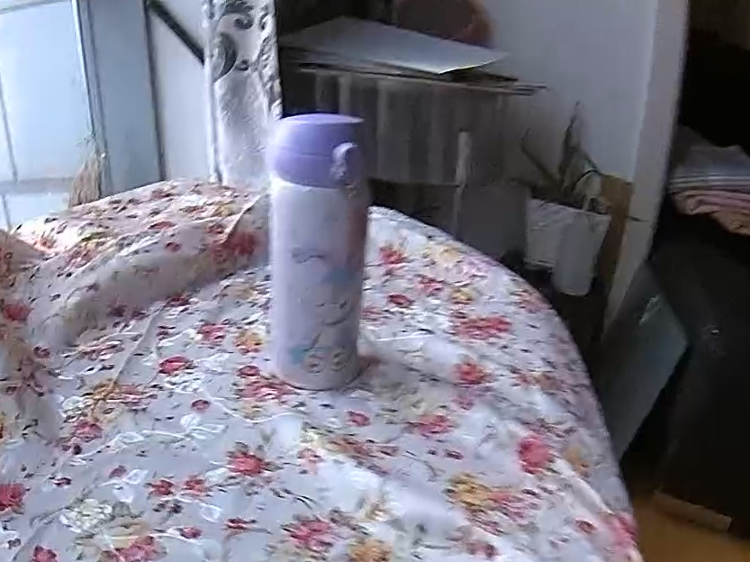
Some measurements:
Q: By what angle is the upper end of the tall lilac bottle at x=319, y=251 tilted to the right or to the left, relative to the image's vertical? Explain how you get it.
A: Ends: upper x=318, y=113; lower x=316, y=390
Result: 0°
